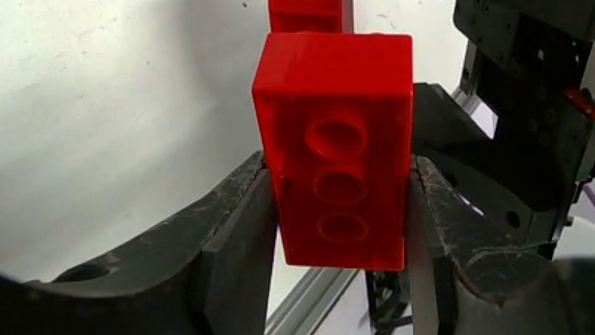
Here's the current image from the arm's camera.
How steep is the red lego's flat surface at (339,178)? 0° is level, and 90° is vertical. 69°.
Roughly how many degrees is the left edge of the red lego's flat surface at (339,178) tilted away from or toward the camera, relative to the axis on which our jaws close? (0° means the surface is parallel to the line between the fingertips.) Away by 2°.
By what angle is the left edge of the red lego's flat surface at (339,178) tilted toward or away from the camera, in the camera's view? Away by 6°.
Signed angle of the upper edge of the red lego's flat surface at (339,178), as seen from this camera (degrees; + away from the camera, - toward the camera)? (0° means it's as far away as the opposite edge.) -49
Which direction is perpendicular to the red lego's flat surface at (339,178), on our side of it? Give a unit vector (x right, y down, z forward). x=-0.12, y=0.74, z=-0.66
